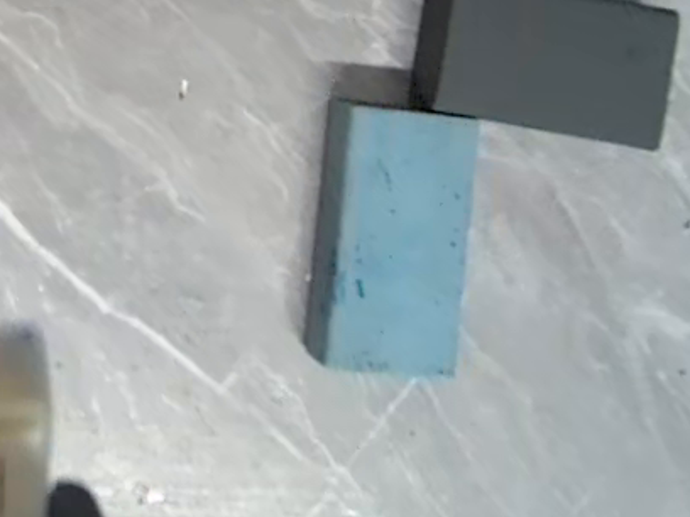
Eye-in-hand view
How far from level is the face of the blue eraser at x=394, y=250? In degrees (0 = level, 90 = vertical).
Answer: 0°
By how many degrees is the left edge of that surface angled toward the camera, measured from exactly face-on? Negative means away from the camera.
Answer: 28
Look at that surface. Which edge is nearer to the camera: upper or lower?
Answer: The upper edge
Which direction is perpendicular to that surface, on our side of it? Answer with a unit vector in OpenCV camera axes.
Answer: (0.43, 0.25, -0.87)
